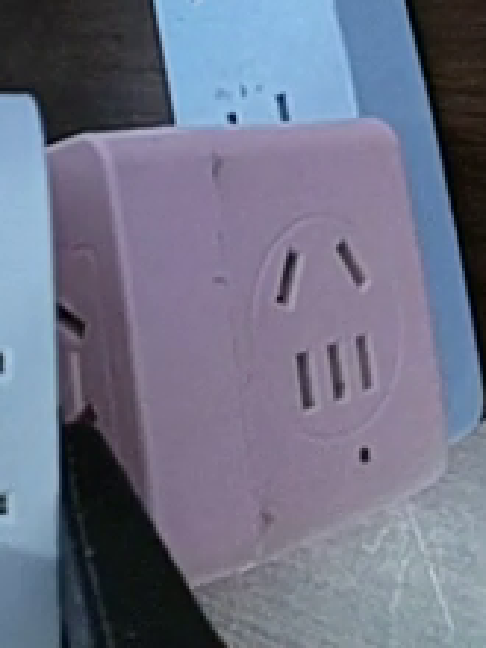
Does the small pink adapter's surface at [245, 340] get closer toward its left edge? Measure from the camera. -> Yes
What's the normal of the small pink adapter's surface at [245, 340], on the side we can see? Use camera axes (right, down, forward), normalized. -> (0.70, -0.06, -0.71)
